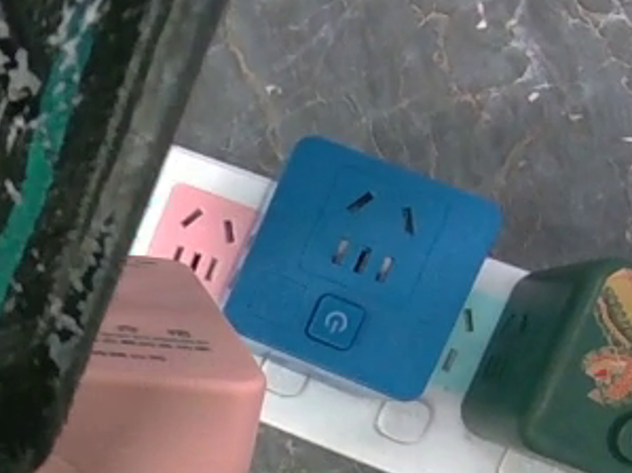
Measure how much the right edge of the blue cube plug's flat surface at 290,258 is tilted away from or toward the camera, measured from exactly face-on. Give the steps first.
Normal (right, down, forward): (0.15, -0.14, -0.98)
Result: 7 degrees away

